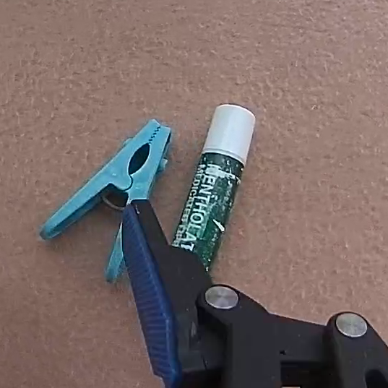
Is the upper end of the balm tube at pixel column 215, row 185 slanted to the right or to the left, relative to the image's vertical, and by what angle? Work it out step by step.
Ends: upper column 237, row 104; lower column 189, row 265
Result: to the right by 17°

